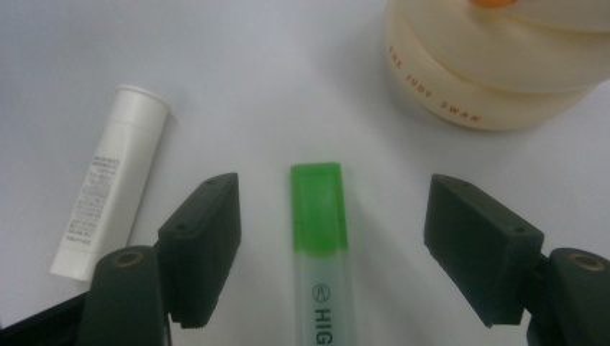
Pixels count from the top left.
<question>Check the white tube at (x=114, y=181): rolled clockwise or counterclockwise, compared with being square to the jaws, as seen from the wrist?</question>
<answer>Clockwise.</answer>
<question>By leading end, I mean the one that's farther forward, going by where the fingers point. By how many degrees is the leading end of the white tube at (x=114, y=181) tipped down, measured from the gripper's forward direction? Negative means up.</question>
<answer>-59</answer>
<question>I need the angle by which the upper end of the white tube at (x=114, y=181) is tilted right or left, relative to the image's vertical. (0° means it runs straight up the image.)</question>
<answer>Right by 20°.</answer>
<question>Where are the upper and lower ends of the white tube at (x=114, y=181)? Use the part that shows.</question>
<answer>(x=147, y=92) and (x=78, y=279)</answer>
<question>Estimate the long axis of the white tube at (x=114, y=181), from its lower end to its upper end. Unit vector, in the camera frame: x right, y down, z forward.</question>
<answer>(0.22, -0.95, 0.23)</answer>
